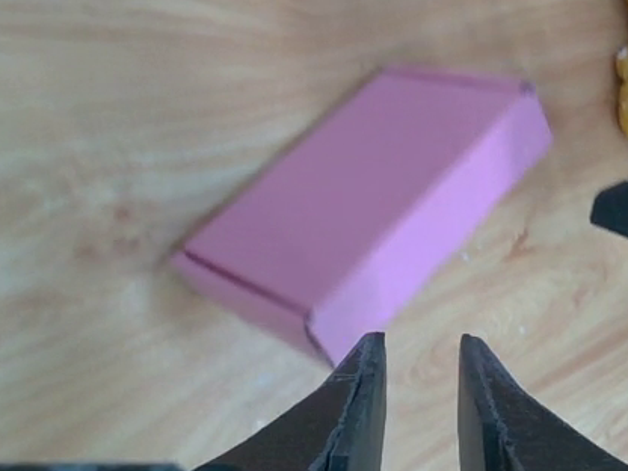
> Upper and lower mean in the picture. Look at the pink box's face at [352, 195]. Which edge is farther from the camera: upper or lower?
Upper
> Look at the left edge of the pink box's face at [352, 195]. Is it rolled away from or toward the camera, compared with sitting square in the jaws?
Away
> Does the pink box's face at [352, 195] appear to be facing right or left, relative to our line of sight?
Left
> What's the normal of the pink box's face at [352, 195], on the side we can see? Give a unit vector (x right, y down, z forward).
(-0.43, -0.72, -0.55)
